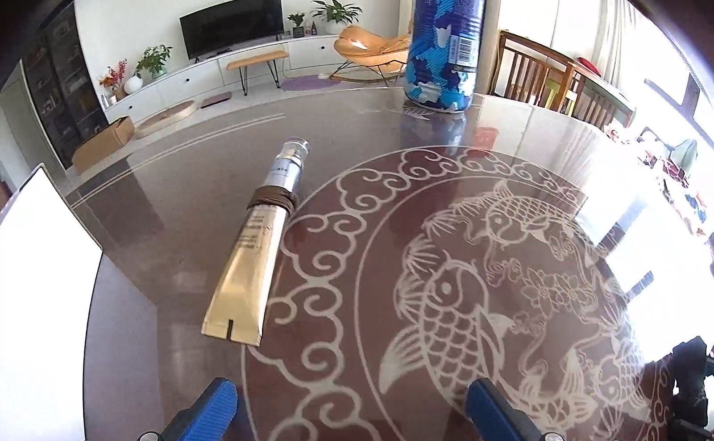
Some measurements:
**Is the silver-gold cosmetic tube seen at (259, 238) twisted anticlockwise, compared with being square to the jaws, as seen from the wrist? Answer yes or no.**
No

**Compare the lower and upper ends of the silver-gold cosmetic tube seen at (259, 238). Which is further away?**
The upper end

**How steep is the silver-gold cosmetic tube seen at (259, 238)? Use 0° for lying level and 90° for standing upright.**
11°

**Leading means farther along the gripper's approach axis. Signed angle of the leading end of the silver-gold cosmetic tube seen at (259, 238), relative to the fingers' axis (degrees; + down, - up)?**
-57

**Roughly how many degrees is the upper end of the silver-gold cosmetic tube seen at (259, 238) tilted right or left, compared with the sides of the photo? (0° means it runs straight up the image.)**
Right by 20°

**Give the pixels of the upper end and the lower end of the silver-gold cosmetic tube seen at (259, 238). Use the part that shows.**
(301, 138) and (228, 341)

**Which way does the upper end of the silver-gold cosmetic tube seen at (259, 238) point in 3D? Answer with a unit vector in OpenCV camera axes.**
x=0.16, y=-0.81, z=0.56

